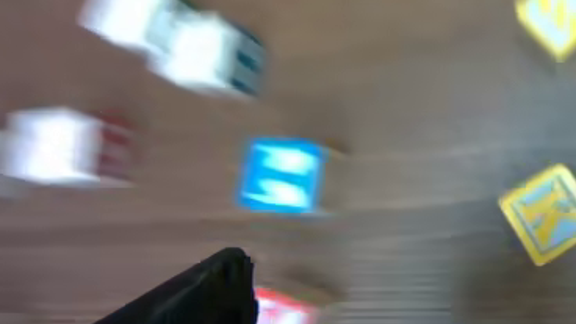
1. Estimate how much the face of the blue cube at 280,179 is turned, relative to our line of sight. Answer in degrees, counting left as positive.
29
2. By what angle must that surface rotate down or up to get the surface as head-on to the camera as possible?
Turn it 8° down
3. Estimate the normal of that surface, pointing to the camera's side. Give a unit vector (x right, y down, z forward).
x=-0.47, y=-0.16, z=-0.87
